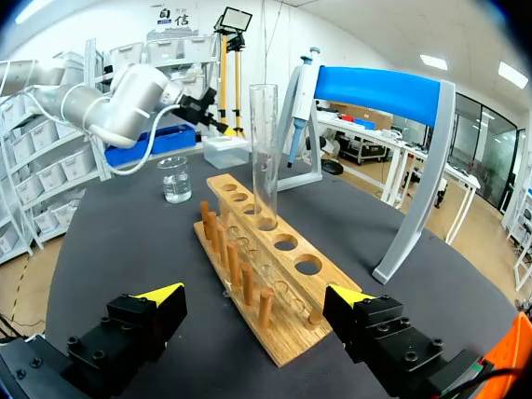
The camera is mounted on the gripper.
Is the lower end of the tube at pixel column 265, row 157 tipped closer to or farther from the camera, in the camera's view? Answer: Farther
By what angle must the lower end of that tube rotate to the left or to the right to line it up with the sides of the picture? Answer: Turn it 3 degrees left
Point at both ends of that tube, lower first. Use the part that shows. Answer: column 268, row 230 and column 261, row 84
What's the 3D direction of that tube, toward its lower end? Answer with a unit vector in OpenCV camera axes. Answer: [0.03, 0.84, 0.53]
